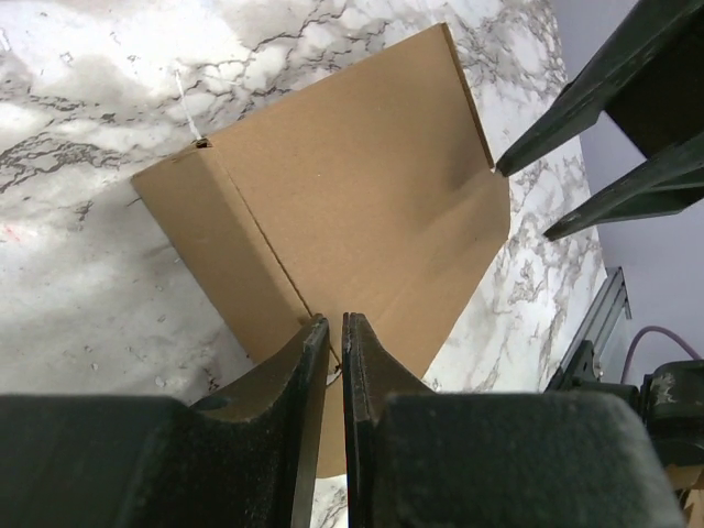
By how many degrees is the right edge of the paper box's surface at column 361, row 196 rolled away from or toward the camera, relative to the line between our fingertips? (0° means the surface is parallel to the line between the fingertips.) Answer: Away by 48°.
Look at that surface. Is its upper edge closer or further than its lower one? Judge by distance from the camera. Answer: Further.
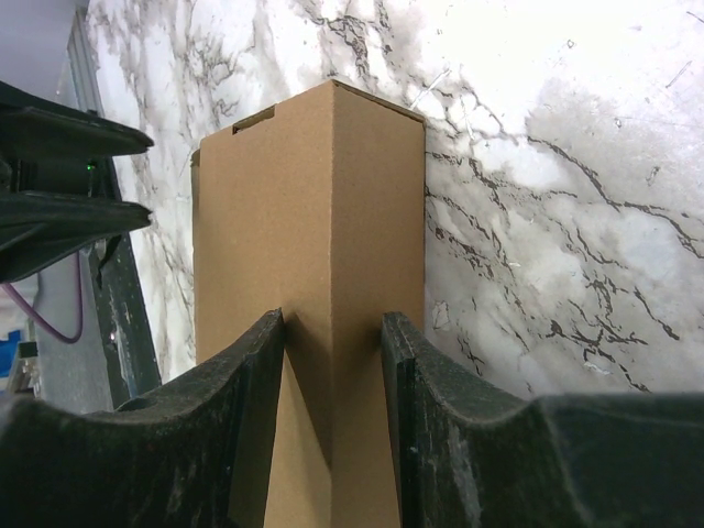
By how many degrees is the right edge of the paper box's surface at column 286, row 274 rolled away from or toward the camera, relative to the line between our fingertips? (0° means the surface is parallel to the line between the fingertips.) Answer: Toward by 45°.
